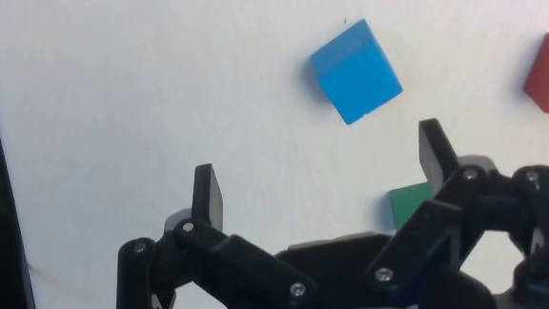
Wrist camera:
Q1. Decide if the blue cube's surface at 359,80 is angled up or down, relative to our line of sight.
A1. down

